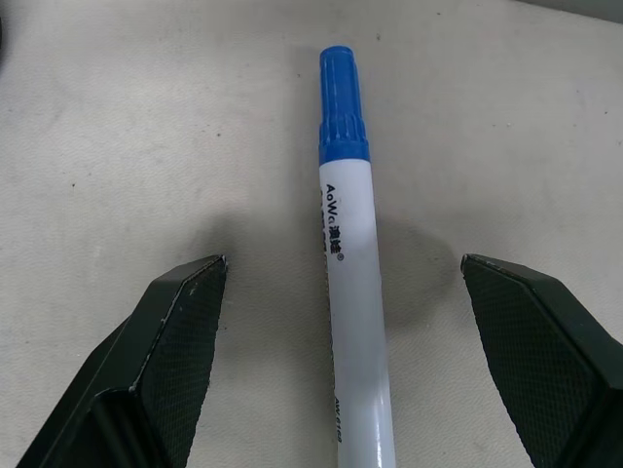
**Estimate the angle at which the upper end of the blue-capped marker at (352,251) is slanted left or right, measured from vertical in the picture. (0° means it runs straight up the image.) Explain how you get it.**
Ends: upper (338,45); lower (366,467)
Result: Left by 4°.

